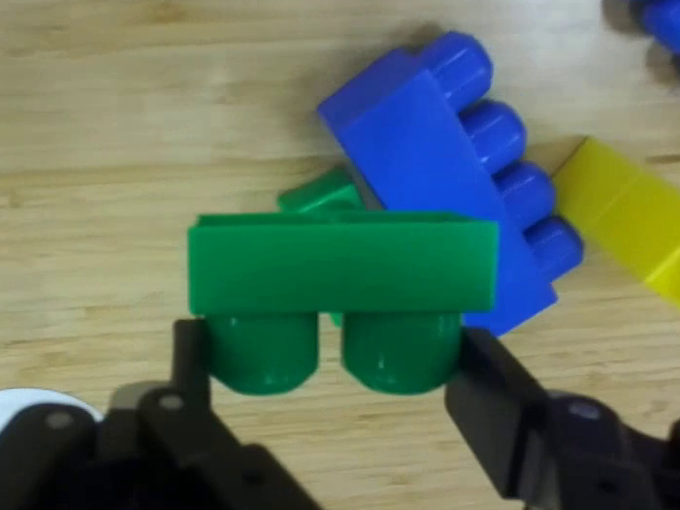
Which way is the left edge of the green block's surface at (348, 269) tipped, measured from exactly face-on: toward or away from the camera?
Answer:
toward
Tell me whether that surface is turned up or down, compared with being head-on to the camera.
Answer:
down
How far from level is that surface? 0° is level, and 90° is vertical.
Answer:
21°
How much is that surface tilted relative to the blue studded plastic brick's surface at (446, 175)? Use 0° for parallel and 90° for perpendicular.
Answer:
22°
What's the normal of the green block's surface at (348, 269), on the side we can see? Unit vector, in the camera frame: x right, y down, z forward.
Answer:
(0.15, 0.18, -0.97)
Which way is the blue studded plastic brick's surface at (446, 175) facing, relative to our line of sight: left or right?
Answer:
right
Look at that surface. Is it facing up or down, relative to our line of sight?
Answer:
down
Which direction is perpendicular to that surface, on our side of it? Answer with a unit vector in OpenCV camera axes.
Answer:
(0.26, 0.52, -0.81)
